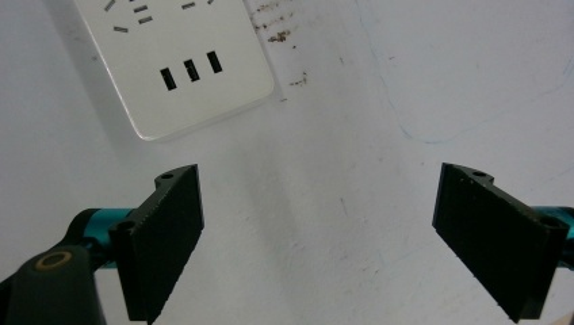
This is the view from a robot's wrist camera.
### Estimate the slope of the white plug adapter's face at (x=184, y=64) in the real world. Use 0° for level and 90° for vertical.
0 deg

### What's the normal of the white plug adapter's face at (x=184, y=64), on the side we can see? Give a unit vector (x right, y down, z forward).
(0.16, 0.05, -0.99)

